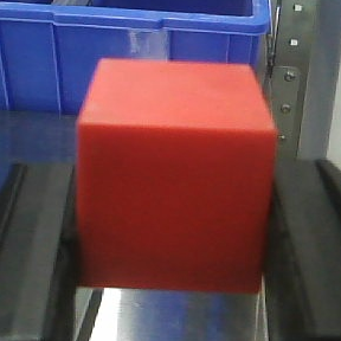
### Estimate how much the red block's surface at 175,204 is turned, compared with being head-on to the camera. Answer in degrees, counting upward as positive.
-41

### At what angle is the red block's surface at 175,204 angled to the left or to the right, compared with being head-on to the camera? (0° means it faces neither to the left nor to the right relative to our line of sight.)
7° right.

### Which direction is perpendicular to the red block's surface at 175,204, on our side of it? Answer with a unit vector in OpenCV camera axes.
x=0.08, y=0.62, z=-0.78

